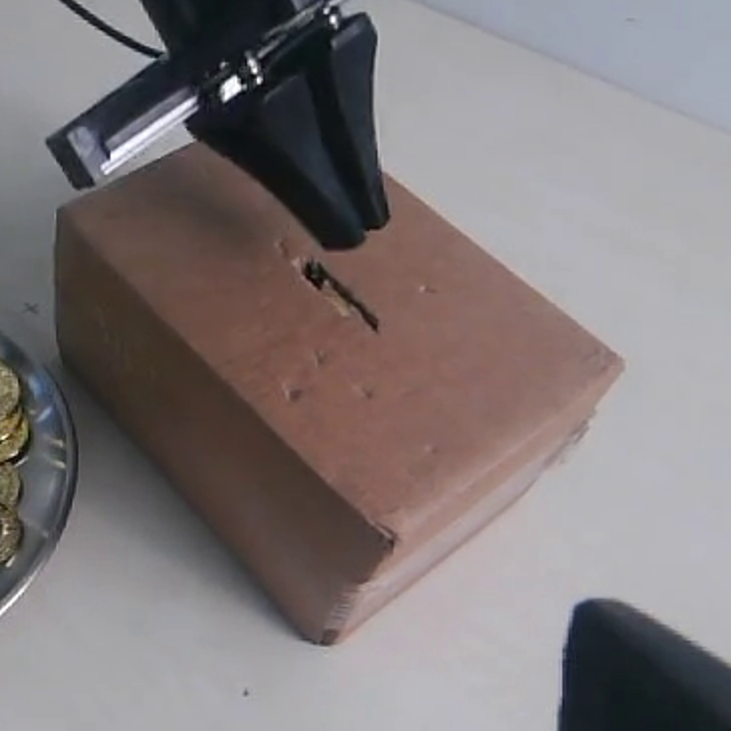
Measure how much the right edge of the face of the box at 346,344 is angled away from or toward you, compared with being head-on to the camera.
Away by 14°
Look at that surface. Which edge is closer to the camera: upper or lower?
Lower
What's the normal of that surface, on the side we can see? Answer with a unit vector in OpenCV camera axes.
x=0.21, y=-0.62, z=-0.76
